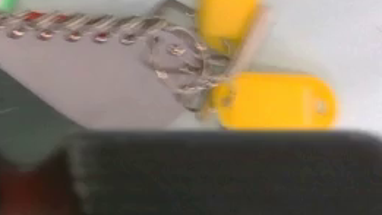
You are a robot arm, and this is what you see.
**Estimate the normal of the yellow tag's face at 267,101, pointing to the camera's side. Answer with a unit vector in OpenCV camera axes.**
(0.29, 0.02, -0.96)

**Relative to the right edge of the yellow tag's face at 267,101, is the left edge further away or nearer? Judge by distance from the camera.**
nearer

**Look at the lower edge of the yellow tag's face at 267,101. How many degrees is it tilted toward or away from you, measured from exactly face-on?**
0°

